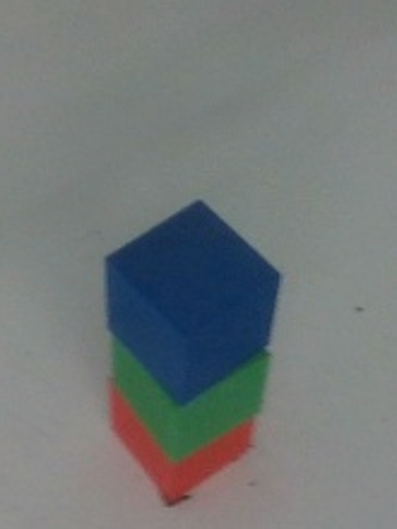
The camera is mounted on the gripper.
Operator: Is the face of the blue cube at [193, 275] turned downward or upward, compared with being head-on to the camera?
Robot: Up
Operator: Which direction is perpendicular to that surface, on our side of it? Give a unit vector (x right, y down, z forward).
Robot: (0.03, -0.50, -0.87)
